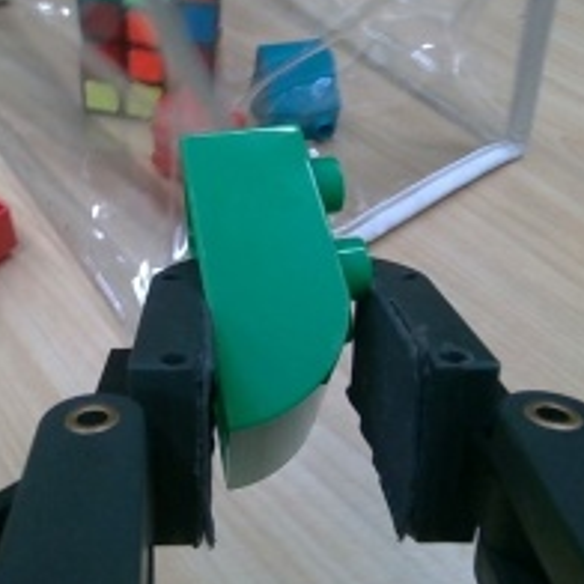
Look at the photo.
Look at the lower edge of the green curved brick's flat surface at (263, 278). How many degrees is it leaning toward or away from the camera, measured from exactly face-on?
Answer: toward by 24 deg
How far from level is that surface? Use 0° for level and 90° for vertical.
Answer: 17 deg
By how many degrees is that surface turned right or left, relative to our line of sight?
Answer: right by 3 deg
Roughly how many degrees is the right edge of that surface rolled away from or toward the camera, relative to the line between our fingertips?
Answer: toward by 1 deg
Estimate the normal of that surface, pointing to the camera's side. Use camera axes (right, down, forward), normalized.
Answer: [0.08, -0.39, -0.92]
